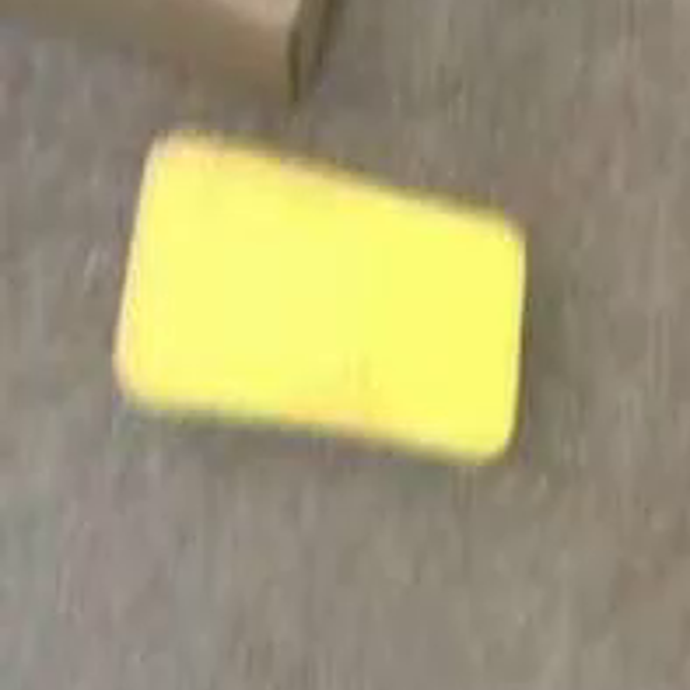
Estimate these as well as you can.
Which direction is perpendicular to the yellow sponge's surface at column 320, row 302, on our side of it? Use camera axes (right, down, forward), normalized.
(0.21, -0.15, -0.97)
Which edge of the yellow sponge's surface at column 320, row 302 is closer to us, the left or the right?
left
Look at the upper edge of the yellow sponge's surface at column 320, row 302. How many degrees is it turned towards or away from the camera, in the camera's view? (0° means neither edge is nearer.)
10 degrees away
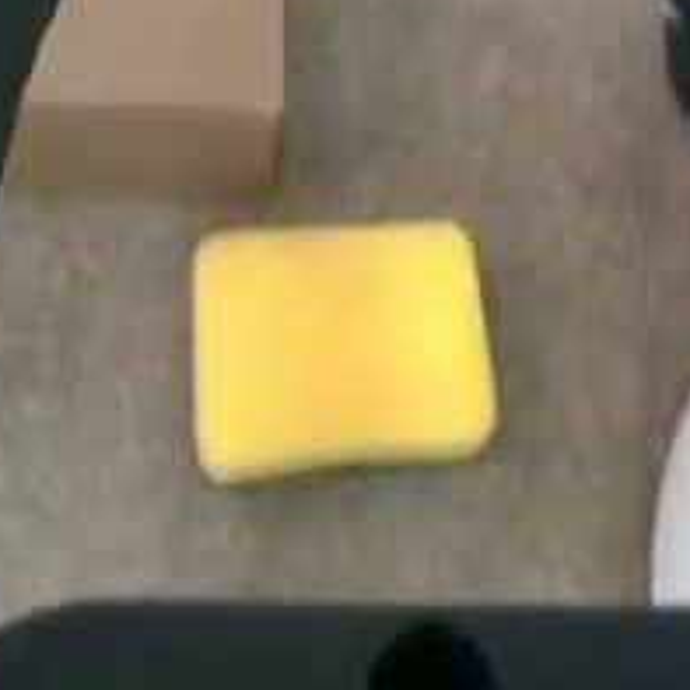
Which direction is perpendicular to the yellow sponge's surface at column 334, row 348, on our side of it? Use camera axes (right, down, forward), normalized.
(0.13, -0.28, -0.95)
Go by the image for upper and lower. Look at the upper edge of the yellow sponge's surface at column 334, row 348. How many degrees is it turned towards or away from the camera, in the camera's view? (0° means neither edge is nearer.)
16 degrees away
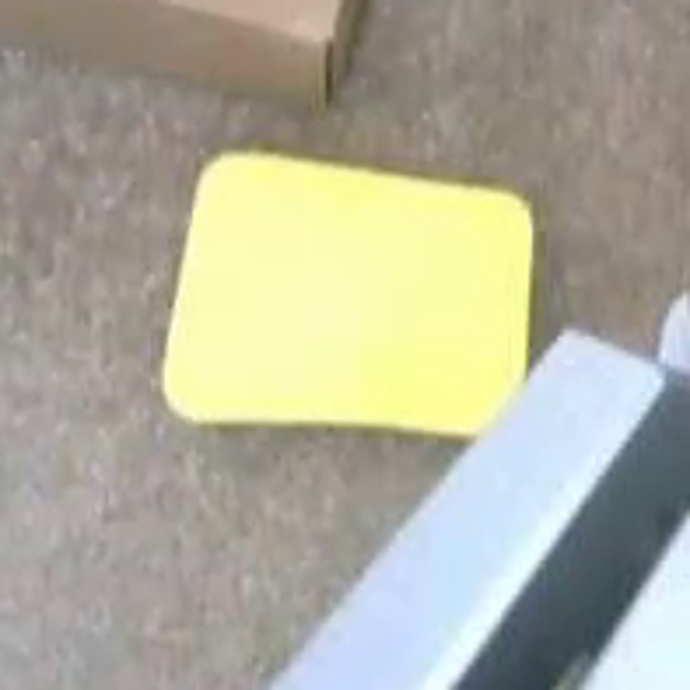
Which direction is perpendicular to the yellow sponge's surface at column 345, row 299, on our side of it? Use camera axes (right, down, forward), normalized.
(-0.01, -0.11, -0.99)
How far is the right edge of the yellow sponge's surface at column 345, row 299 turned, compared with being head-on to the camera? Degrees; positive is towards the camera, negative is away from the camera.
0
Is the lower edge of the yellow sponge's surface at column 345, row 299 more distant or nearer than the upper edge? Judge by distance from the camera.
nearer
